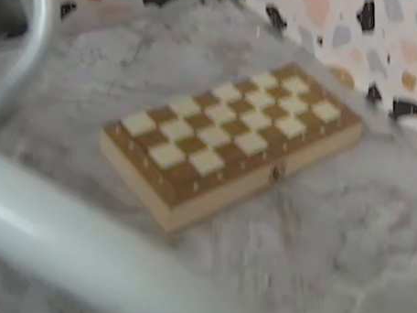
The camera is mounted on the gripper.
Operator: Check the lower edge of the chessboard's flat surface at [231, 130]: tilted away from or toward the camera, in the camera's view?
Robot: Toward.
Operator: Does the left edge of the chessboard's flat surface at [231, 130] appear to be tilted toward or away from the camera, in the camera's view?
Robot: Toward.
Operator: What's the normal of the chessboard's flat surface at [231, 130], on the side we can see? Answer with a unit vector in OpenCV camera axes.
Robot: (0.08, -0.76, -0.64)
